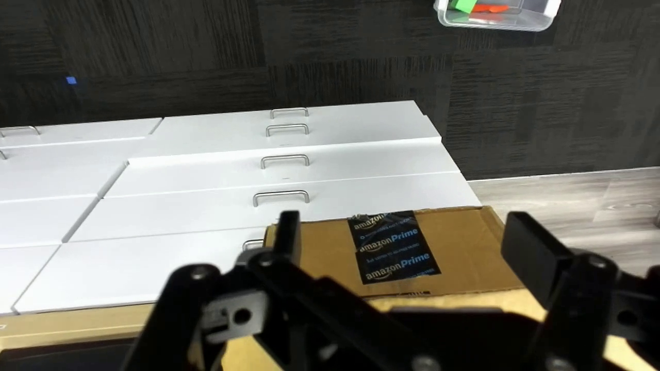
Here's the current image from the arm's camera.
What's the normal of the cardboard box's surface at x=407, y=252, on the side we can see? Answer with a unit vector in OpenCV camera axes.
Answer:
x=-0.07, y=-0.83, z=-0.56
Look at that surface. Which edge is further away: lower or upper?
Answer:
upper
